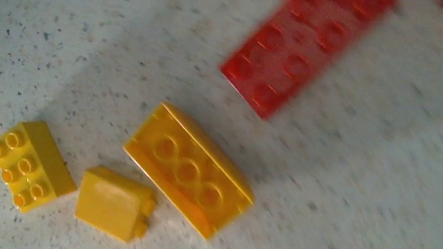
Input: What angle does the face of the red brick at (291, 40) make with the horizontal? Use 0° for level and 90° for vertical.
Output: 1 degree.
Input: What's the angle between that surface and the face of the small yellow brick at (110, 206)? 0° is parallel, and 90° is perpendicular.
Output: 2 degrees.
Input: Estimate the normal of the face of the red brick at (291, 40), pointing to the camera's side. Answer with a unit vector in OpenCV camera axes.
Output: x=-0.22, y=0.02, z=-0.98
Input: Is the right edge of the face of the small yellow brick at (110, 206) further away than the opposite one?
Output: No.
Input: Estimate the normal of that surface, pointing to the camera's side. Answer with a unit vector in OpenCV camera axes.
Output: x=-0.21, y=0.06, z=-0.98
